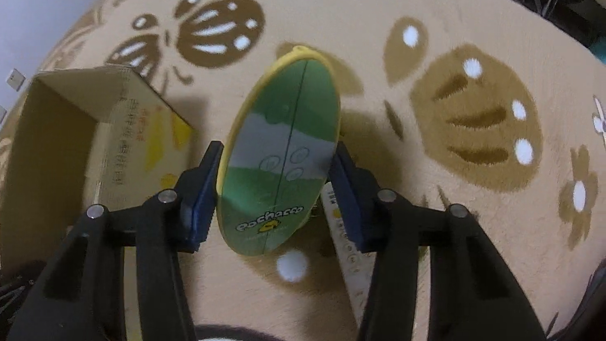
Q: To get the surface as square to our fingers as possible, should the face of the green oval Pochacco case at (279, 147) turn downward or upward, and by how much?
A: turn it up by 8°
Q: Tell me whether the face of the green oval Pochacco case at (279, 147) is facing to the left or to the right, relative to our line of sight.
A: right
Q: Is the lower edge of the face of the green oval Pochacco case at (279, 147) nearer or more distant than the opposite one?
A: more distant
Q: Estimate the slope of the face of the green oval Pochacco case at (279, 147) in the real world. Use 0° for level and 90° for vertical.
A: 66°
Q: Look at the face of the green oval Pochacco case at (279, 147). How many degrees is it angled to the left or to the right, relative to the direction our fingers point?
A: right by 26°
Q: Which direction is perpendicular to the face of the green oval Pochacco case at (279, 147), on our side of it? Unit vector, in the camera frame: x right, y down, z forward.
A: x=0.52, y=0.60, z=-0.60
